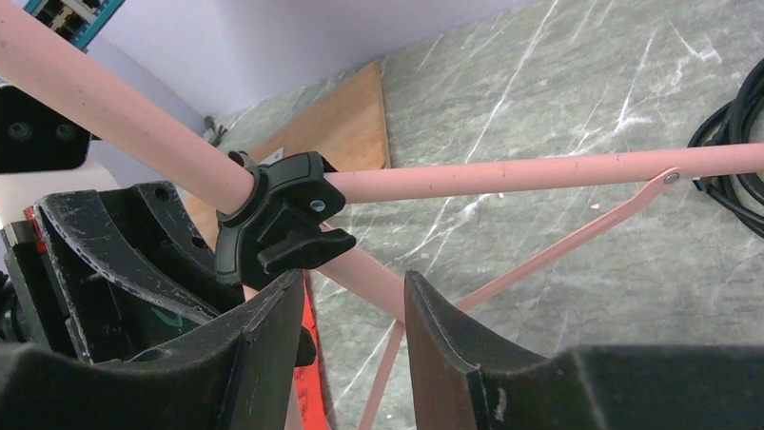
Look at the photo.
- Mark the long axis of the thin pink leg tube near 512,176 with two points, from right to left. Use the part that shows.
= 763,156 and 328,191
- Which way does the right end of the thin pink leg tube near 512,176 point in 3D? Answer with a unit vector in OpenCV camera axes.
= [0.99, -0.09, 0.14]
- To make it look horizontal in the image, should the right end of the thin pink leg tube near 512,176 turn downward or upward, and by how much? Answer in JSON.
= {"turn": "down", "degrees": 5}
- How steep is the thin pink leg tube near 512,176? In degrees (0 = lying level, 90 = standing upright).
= 38°.
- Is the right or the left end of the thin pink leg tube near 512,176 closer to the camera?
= Left.
